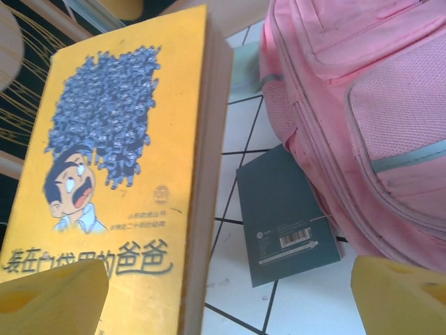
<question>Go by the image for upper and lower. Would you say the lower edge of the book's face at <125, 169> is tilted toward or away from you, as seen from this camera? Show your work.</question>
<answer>Normal (right, down, forward): [-0.41, -0.20, -0.89]
Result: toward me</answer>
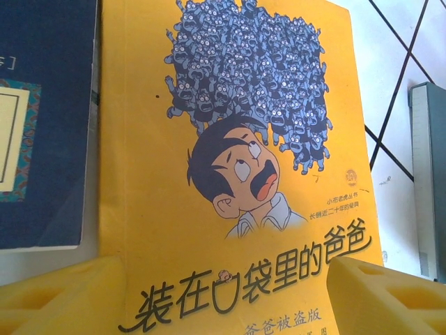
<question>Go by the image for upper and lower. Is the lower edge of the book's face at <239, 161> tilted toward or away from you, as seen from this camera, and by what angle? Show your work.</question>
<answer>Normal (right, down, forward): [0.43, -0.13, -0.89]
Result: 10° toward me</answer>
